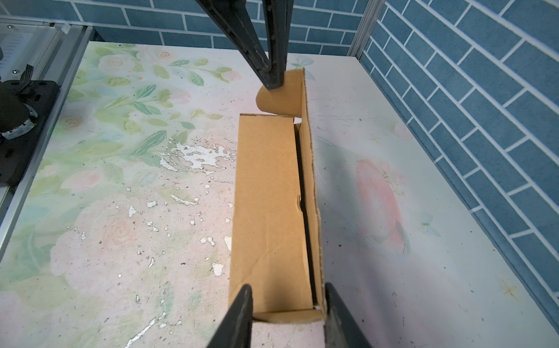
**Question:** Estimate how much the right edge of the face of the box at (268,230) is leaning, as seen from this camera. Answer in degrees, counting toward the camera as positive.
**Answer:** 3

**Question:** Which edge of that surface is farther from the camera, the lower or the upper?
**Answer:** upper

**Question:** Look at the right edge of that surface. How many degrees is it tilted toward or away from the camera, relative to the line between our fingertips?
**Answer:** 1 degree away

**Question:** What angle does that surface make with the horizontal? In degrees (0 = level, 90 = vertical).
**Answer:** 11 degrees

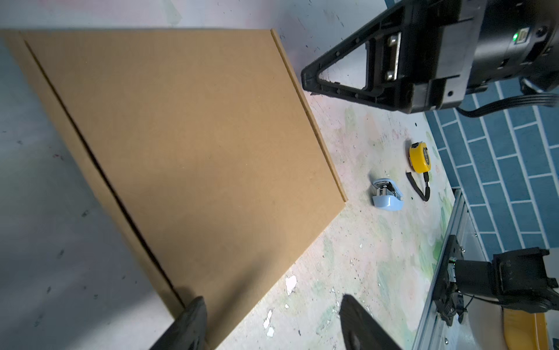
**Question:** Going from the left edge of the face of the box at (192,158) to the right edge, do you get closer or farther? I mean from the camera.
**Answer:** farther

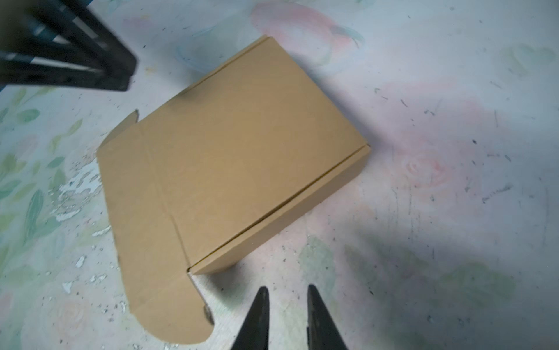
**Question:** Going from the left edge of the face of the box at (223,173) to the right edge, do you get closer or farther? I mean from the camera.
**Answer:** closer

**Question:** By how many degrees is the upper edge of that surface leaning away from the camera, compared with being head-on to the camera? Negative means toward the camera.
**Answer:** 23

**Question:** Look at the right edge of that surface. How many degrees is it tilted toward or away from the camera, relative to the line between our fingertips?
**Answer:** 10 degrees toward

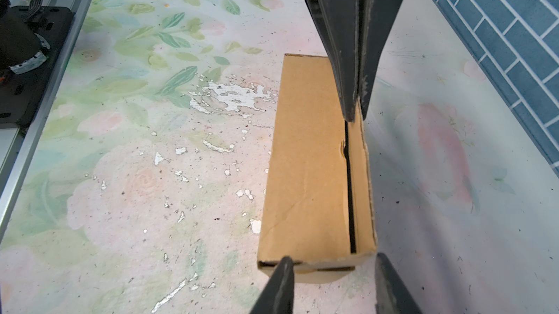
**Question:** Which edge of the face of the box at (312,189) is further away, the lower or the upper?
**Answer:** upper

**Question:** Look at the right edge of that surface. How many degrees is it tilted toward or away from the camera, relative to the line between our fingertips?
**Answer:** 4 degrees away

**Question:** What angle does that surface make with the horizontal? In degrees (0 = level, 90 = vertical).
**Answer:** 7 degrees

